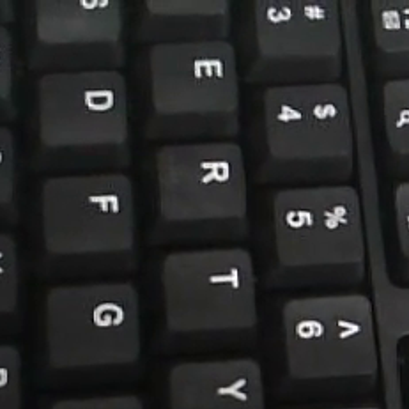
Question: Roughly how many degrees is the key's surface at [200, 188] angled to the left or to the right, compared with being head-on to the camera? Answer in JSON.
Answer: {"direction": "none", "degrees": 0}

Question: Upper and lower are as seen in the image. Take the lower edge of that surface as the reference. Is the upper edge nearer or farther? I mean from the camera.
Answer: farther

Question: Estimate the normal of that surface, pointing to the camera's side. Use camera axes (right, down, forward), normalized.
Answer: x=0.00, y=-0.41, z=-0.91

